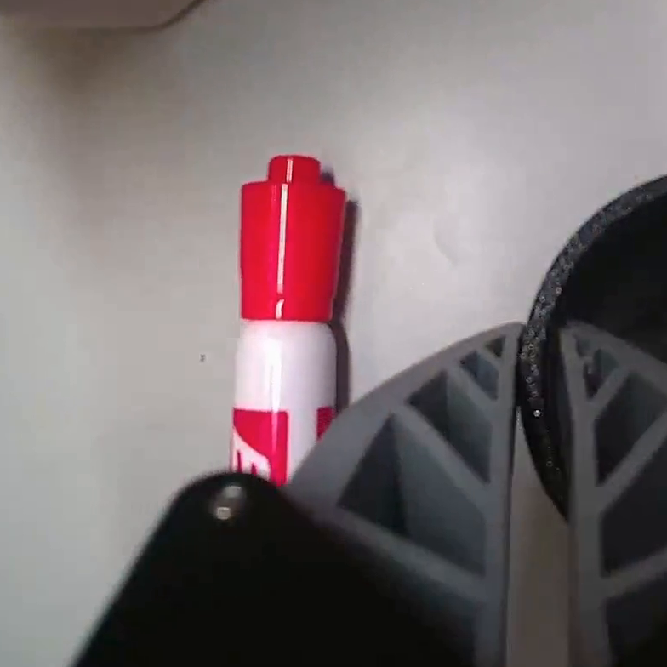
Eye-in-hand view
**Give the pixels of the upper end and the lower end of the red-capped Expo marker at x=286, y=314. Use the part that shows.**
x=291, y=155 and x=283, y=483

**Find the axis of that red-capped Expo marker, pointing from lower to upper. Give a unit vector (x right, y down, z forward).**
(0.00, -1.00, -0.01)

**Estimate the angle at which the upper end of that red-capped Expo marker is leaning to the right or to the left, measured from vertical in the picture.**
Right by 1°

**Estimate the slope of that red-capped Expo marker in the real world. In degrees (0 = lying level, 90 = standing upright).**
0°

